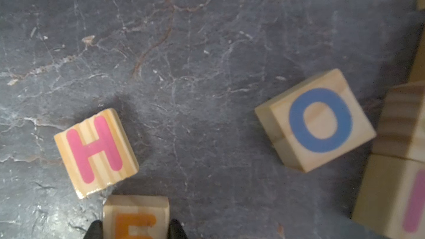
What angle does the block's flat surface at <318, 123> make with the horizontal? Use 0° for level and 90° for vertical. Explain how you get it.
Normal (right, down, forward): (0.25, -0.02, -0.97)
Up: (0.26, -0.03, -0.96)
Result: 1°

